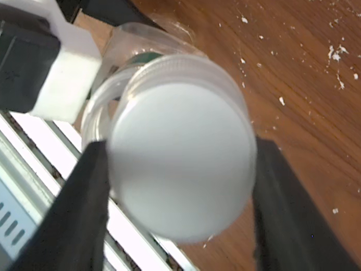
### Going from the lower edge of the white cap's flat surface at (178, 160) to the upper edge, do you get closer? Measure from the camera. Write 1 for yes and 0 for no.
1

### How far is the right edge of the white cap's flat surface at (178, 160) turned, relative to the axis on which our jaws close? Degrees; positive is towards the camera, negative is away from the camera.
0

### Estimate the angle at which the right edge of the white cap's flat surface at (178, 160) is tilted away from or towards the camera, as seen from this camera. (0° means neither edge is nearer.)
Away by 1 degree.

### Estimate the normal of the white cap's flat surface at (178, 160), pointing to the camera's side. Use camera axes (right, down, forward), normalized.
x=0.03, y=0.47, z=-0.88

